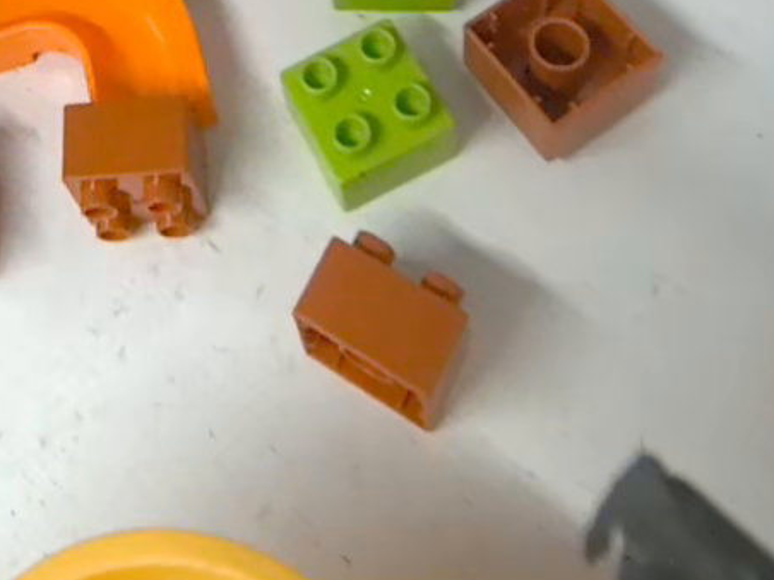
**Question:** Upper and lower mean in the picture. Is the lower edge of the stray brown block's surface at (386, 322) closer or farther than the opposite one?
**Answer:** Closer.

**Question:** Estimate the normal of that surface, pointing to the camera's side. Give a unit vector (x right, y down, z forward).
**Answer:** x=0.00, y=-0.32, z=-0.95

